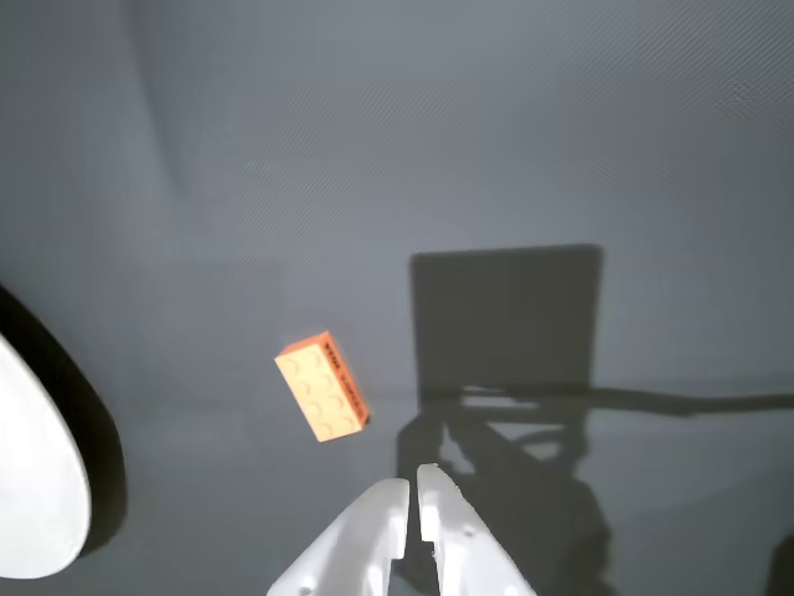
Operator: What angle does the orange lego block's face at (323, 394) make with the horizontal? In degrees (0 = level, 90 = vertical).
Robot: 1 deg.
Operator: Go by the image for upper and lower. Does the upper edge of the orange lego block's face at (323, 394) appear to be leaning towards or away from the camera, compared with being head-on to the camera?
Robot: Towards.
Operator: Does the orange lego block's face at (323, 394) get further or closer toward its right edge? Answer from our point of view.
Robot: Closer.
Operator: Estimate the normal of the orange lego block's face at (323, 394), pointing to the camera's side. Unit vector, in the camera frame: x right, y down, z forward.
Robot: [-0.20, 0.28, -0.94]
